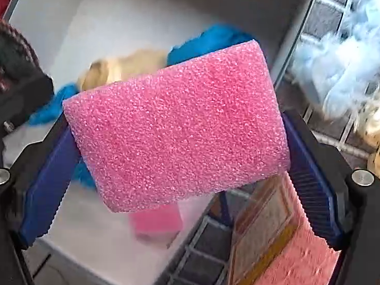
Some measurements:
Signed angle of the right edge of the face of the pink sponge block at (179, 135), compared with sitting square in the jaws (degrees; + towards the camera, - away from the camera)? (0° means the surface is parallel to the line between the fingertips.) 4
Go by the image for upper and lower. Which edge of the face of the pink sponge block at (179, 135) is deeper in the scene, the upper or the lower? Lower
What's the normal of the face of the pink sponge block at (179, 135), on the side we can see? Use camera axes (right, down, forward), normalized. (-0.03, 0.25, -0.97)
